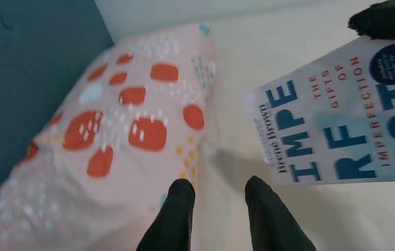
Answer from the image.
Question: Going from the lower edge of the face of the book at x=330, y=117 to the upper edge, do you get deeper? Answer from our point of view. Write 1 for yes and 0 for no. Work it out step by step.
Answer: Normal (right, down, forward): x=-0.79, y=0.24, z=-0.56
Result: 0

